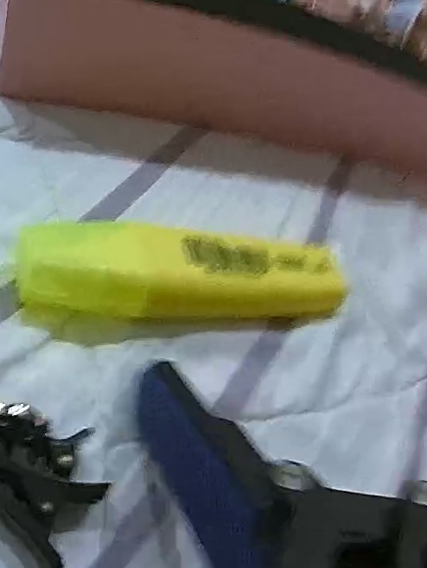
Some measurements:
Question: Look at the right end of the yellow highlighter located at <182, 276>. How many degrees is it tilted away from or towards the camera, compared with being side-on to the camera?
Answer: 33° away

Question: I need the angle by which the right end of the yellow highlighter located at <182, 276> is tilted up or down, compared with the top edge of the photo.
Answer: 5° down

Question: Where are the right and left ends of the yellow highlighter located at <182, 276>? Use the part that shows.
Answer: <347, 288> and <15, 261>

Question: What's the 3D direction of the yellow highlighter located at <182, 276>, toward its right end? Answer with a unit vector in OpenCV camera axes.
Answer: x=0.84, y=0.07, z=0.54

